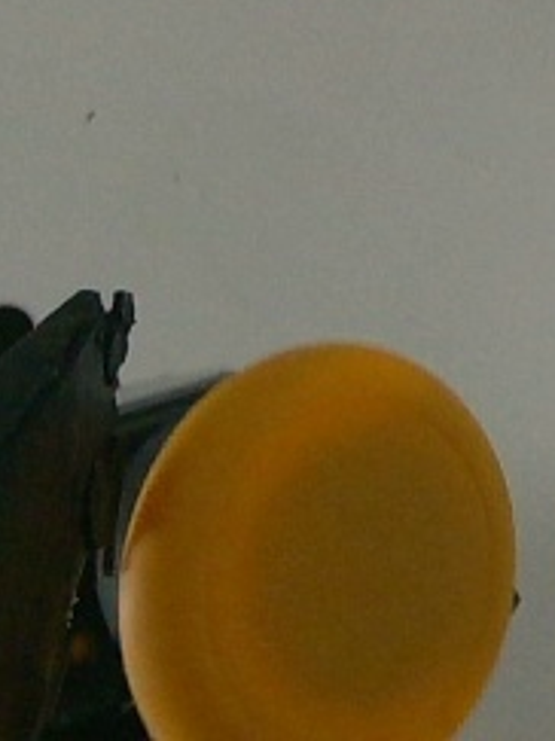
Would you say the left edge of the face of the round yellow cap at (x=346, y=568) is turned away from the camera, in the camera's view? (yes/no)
No.
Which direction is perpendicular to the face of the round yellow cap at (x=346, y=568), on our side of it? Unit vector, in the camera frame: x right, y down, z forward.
[0.16, 0.01, -0.99]
